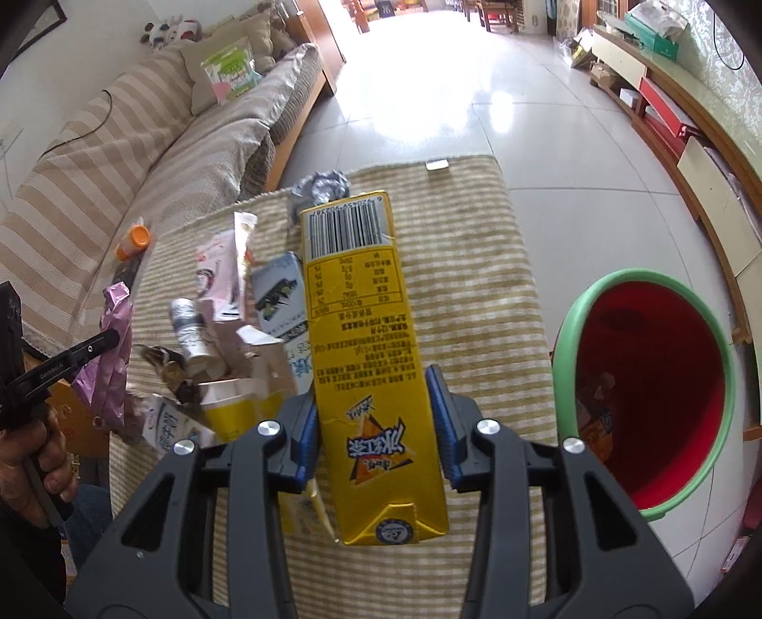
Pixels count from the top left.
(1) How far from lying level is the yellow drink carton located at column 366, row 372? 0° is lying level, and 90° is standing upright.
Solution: 10 degrees.
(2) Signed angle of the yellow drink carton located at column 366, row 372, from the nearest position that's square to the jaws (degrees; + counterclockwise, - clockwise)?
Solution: 9
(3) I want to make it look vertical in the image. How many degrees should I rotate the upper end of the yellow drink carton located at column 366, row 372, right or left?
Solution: Turn it right by 8 degrees.
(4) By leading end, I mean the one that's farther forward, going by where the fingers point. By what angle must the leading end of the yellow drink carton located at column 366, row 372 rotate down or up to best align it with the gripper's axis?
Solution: Turn it down by 58 degrees.
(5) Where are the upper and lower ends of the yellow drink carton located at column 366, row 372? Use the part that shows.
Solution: column 345, row 194 and column 392, row 546
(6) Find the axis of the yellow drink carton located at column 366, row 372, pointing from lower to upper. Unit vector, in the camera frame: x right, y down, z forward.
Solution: (-0.14, -0.96, 0.26)
